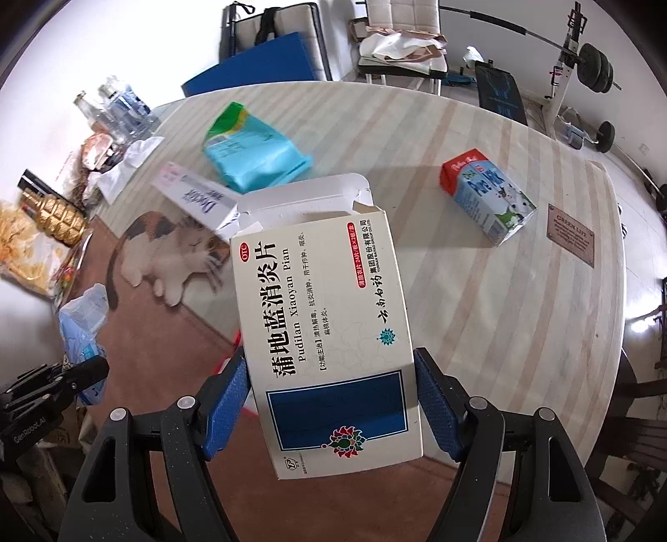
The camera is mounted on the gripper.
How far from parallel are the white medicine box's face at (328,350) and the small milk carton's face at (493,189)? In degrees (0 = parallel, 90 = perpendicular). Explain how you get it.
Normal (right, down, forward): (-0.01, -0.17, -0.99)
Other normal: (-0.23, -0.36, -0.90)
Result: 17°
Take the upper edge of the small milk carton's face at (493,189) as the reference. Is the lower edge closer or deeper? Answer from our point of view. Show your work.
Normal (right, down, forward): (-0.23, -0.36, -0.90)
Result: closer
